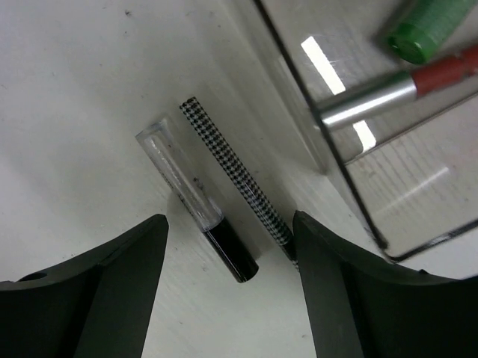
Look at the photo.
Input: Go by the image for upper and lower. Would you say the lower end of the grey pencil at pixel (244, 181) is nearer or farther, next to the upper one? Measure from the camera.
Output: farther
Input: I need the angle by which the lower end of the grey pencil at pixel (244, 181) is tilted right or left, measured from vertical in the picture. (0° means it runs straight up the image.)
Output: right by 36 degrees
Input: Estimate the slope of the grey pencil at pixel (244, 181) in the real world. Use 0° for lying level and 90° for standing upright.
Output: 1 degree
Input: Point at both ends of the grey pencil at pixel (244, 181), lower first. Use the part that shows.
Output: (303, 262) and (185, 101)
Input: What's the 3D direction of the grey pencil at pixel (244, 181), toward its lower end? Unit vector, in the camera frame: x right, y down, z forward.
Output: [0.58, 0.79, 0.20]
